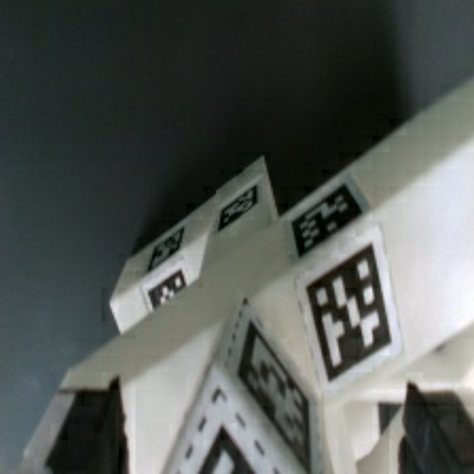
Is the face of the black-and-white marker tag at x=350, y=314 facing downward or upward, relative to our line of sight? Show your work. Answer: Normal (right, down, forward): [-0.04, 0.32, -0.95]
Result: Down.
